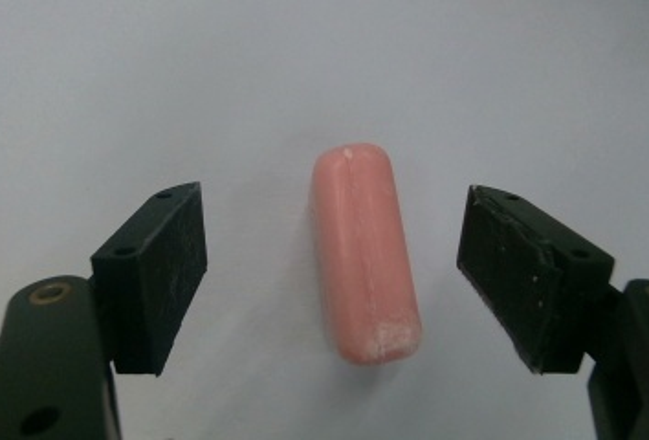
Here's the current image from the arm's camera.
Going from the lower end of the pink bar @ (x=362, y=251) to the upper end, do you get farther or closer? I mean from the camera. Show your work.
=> Ends: upper (x=345, y=145); lower (x=380, y=363)
Axis, lower to upper (right, down, forward): x=-0.13, y=-0.96, z=0.23
Result: farther
